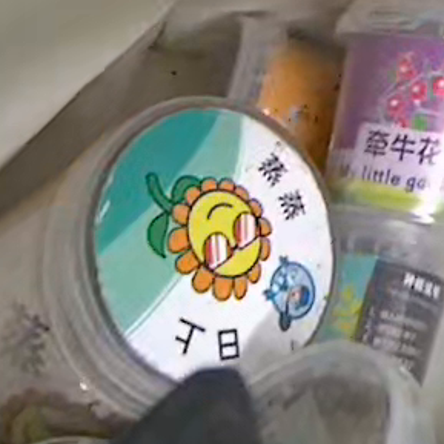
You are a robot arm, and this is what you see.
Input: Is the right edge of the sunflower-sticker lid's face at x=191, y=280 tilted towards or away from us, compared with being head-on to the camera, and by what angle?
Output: 9 deg away
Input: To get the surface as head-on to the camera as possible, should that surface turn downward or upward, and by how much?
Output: Turn it 4 deg down
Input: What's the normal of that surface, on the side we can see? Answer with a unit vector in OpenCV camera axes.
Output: x=0.18, y=-0.10, z=-0.98
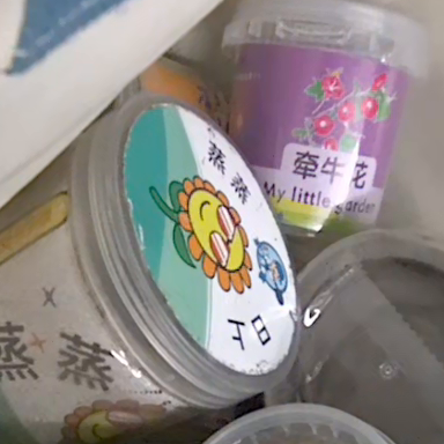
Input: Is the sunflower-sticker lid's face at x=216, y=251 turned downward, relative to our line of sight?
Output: No
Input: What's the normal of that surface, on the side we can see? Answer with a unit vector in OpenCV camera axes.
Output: x=0.69, y=-0.31, z=-0.65
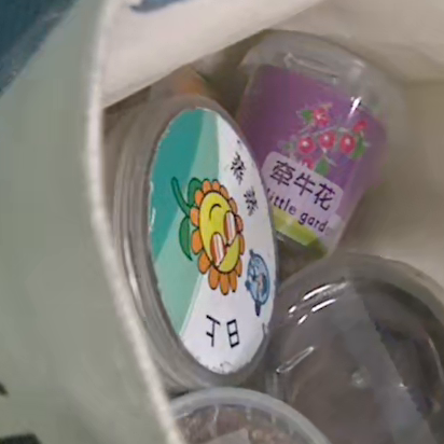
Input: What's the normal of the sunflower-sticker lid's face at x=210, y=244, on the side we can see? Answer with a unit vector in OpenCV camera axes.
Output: x=0.76, y=-0.16, z=-0.63
